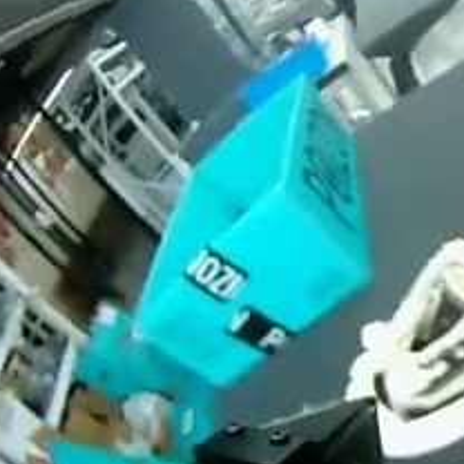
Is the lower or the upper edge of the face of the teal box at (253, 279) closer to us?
The upper edge
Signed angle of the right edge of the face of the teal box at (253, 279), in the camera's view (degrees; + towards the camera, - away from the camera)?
5
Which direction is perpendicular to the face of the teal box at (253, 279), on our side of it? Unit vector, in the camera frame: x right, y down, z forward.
x=-0.13, y=0.56, z=-0.82
